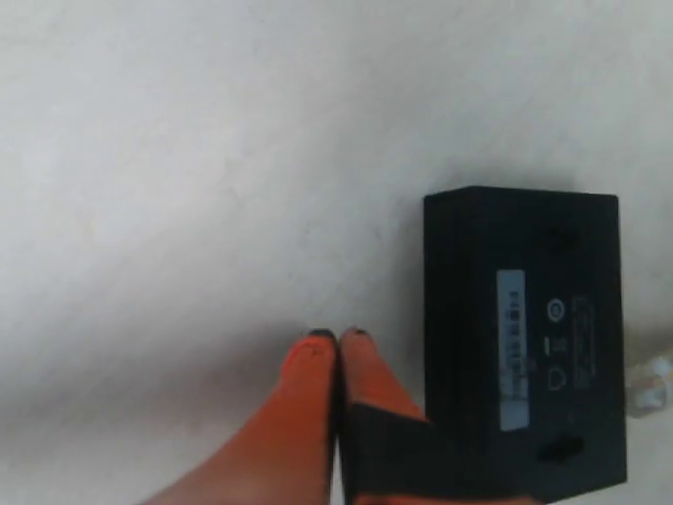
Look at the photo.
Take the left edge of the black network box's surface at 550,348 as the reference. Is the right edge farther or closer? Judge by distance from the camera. farther
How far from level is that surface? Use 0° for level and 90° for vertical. 3 degrees
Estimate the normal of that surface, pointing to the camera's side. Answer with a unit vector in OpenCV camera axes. [0.39, -0.02, -0.92]
